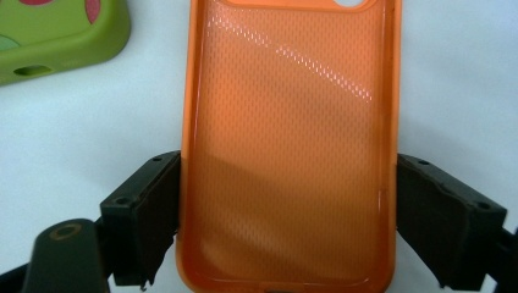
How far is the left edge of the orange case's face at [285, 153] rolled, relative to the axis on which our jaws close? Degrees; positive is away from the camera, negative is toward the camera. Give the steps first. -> Normal (right, down, forward): (-0.02, -0.07, -1.00)
Line between the fingertips: (1.00, 0.01, 0.01)
Result: 1
